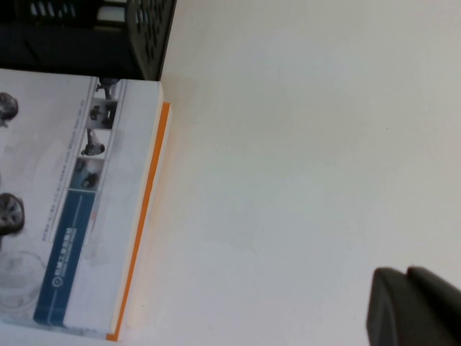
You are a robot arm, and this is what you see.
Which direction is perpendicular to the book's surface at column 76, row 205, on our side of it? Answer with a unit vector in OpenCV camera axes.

[0.01, -0.37, -0.93]

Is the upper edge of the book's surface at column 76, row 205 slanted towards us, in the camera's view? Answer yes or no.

No.

